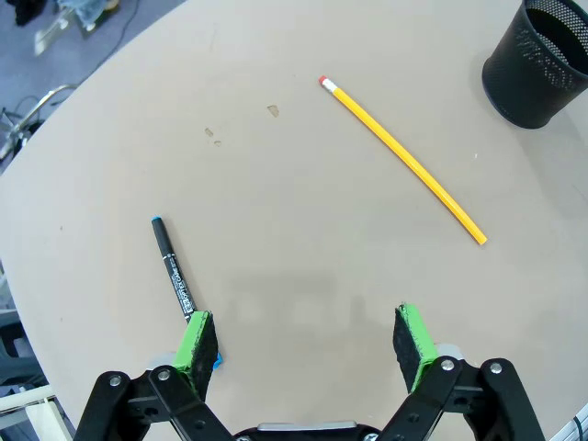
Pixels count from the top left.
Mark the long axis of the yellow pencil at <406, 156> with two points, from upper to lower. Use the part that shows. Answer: <320, 78> and <484, 242>
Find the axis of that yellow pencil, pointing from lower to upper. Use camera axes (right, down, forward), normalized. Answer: [-0.66, -0.73, 0.19]
